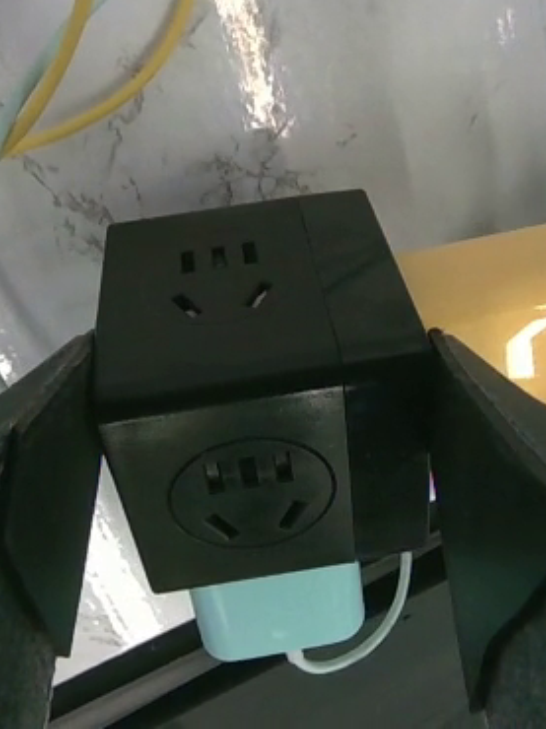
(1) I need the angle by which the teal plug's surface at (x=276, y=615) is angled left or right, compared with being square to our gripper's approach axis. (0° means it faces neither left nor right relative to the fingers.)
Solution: Right by 16°
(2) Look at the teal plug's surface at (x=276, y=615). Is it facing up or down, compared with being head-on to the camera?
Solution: Down
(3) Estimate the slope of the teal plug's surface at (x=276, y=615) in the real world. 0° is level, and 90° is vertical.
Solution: 8°
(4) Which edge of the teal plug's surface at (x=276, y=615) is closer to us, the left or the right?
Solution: Left
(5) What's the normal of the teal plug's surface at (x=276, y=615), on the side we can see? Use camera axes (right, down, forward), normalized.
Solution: [0.26, 0.59, -0.77]
